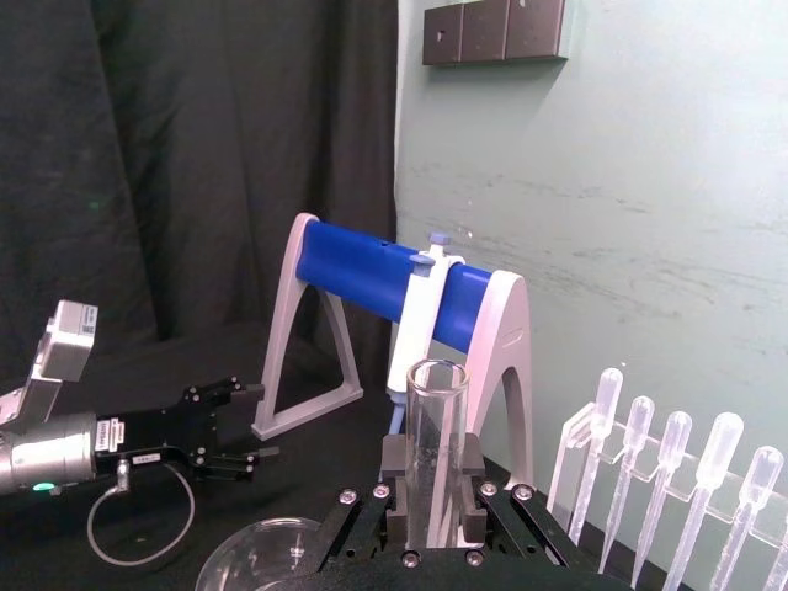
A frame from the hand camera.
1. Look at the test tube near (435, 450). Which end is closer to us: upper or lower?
upper
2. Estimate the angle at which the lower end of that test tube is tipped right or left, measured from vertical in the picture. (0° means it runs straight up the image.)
2° left
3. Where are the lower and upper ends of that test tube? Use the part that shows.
(431, 550) and (438, 360)
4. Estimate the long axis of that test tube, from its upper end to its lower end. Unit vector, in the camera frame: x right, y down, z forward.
x=-0.01, y=0.97, z=0.25
